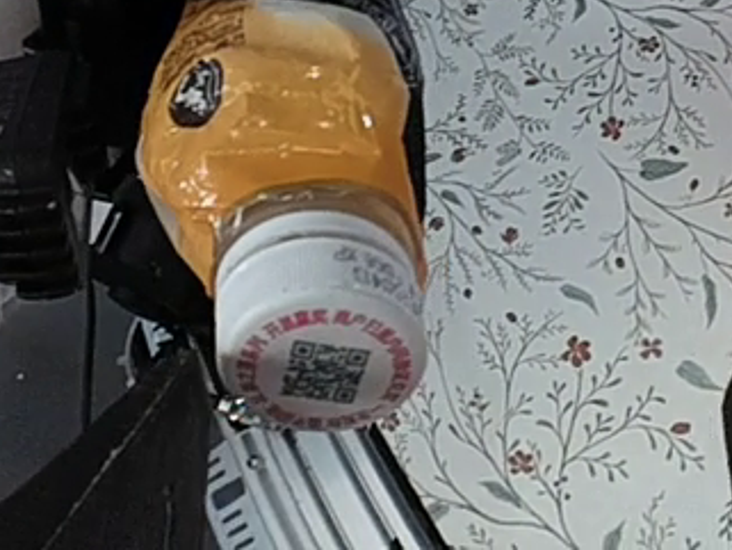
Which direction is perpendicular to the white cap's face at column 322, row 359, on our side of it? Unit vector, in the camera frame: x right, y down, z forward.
[0.05, 0.65, -0.76]
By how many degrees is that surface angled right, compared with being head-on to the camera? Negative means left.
0
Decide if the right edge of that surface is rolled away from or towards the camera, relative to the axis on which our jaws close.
Away.
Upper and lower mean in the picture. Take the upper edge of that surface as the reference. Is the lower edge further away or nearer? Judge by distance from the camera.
Further away.
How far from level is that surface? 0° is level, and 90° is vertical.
69°.
